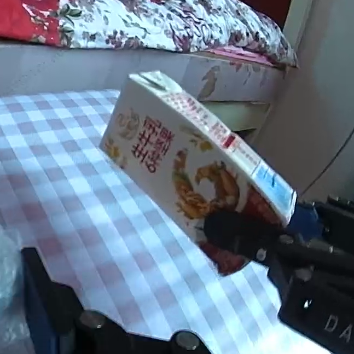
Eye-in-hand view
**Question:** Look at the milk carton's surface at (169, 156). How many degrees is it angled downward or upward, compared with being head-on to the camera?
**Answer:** 18 degrees down.

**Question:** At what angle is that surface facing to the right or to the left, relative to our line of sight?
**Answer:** 27 degrees left.

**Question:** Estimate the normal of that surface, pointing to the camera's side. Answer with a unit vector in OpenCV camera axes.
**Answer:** [-0.42, 0.32, -0.85]

